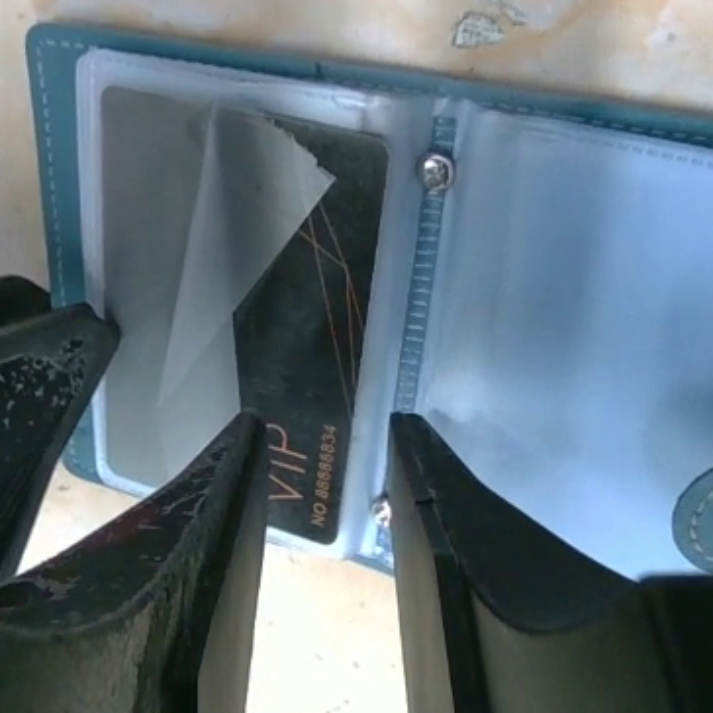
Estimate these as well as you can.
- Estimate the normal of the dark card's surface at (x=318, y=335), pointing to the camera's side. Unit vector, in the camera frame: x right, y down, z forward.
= x=-0.31, y=0.43, z=-0.85
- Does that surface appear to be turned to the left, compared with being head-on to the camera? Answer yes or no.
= yes
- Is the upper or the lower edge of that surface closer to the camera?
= upper
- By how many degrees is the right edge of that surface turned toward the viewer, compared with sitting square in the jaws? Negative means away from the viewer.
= 19
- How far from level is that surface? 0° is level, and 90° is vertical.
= 1°
